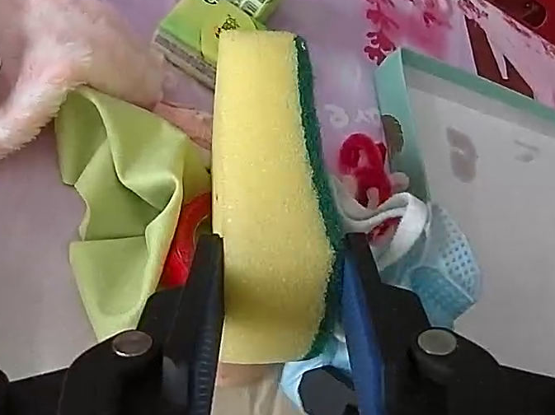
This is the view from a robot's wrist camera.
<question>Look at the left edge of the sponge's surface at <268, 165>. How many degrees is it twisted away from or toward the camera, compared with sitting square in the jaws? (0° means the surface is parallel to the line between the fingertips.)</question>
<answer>2 degrees toward</answer>
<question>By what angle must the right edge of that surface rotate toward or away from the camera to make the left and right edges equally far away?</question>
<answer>turn it 2 degrees toward the camera</answer>
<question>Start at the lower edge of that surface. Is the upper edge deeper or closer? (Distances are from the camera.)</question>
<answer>deeper</answer>
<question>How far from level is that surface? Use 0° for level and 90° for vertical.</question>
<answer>25 degrees</answer>
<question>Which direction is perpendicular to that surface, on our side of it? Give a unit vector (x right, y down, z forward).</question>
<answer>(0.04, -0.44, -0.90)</answer>
